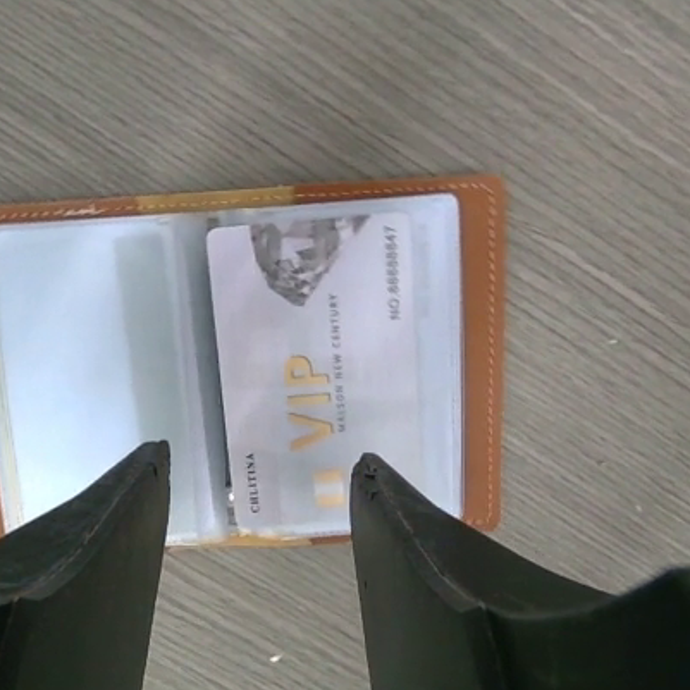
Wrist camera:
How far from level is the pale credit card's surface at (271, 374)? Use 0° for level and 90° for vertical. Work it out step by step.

Normal (right, down, forward): [0.09, 0.17, -0.98]
Up: [0.10, 0.14, -0.98]
Result: 2 deg

